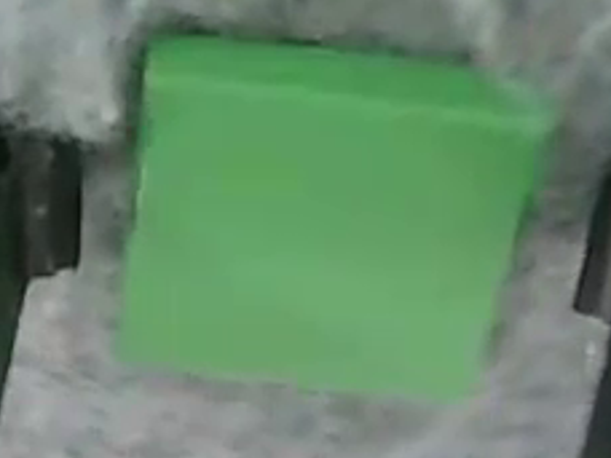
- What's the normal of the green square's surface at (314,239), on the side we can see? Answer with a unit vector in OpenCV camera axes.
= x=0.02, y=0.67, z=-0.75
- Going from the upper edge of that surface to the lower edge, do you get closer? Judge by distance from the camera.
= no
